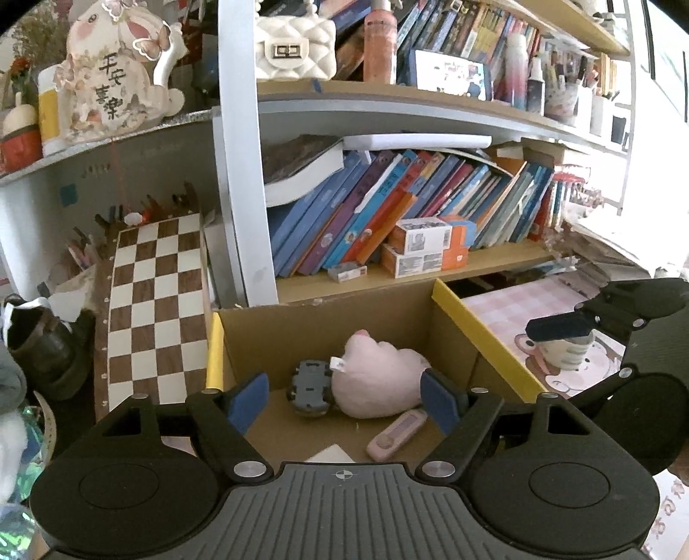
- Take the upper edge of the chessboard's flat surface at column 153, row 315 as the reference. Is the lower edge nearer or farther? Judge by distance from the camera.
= Nearer
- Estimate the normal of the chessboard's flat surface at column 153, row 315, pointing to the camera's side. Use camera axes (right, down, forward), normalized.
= (0.14, -0.55, -0.82)
